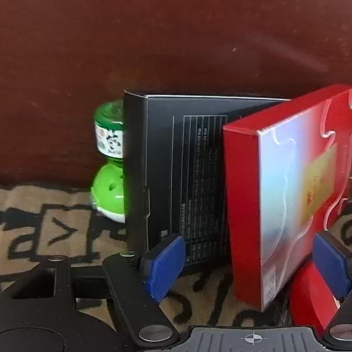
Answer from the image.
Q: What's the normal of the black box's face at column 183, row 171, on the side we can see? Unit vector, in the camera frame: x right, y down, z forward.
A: [0.34, 0.31, -0.89]
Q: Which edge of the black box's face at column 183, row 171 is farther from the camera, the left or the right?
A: right
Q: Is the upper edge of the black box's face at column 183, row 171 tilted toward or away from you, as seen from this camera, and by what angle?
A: 19 deg toward
